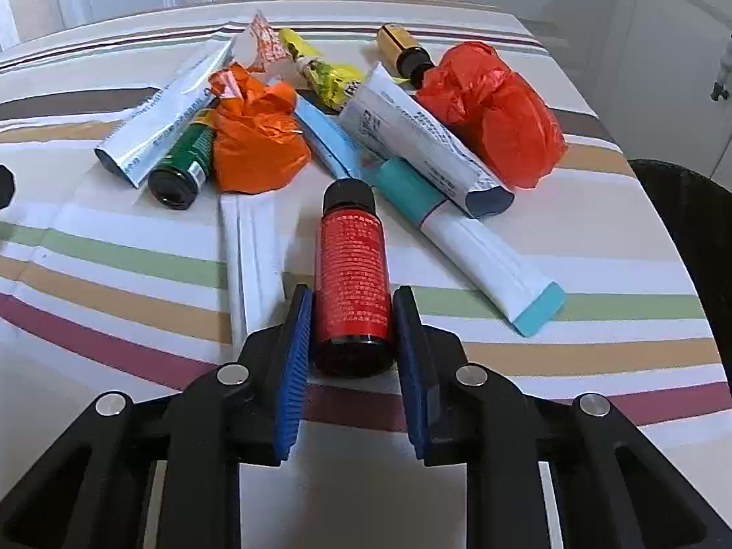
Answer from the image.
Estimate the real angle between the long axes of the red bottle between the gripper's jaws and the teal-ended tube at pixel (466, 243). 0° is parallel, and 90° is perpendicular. 38 degrees
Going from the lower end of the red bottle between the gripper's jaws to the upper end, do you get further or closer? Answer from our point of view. further
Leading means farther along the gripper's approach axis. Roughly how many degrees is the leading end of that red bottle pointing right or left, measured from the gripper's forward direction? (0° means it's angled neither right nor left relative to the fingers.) 4 degrees left
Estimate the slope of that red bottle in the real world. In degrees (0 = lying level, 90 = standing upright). 3 degrees
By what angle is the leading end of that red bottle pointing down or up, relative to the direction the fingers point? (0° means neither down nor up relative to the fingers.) 25 degrees up
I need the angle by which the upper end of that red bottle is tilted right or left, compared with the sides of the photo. 4 degrees left
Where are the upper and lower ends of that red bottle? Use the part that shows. (344, 179) and (359, 378)
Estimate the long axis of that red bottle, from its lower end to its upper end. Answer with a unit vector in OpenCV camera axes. (-0.08, -0.77, 0.63)
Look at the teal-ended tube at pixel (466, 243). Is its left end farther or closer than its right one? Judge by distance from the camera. farther
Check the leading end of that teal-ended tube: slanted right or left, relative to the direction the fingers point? left
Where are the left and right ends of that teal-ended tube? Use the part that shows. (379, 166) and (551, 320)
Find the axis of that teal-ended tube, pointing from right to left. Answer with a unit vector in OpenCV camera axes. (-0.65, -0.68, 0.34)
